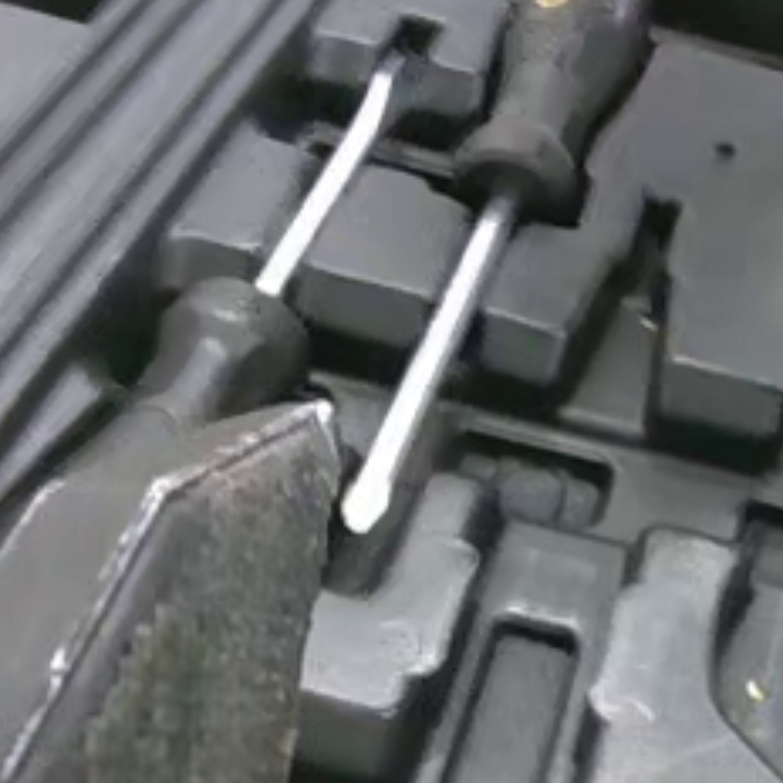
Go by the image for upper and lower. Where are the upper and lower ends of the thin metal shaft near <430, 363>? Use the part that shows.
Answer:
<508, 194> and <352, 532>
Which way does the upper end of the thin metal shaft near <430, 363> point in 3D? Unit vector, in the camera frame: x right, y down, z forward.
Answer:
x=0.34, y=-0.72, z=0.60
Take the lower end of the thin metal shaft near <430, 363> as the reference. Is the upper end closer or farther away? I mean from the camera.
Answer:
farther away
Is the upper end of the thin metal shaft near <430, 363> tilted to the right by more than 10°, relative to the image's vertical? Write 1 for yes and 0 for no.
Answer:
1
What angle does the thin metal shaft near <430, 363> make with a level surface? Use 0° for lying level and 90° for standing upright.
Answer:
3°
